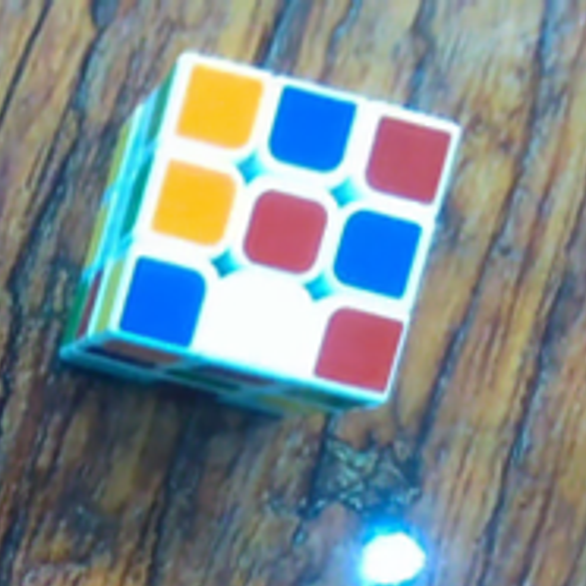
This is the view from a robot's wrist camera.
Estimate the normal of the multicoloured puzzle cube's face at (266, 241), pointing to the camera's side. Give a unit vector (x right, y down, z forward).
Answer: (0.30, -0.12, -0.95)
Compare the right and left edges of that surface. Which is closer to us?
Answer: the left edge
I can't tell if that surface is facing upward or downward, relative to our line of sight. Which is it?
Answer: upward
